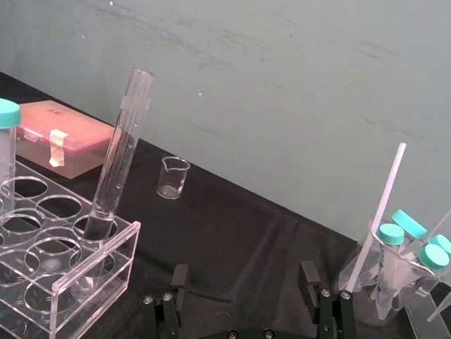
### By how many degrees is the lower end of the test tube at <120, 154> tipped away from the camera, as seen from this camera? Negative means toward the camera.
4

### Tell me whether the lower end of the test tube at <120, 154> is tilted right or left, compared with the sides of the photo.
left

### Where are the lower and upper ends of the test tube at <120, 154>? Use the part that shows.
<94, 240> and <145, 71>

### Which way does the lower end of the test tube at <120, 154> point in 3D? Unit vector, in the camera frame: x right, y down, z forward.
[-0.30, 0.95, 0.01]

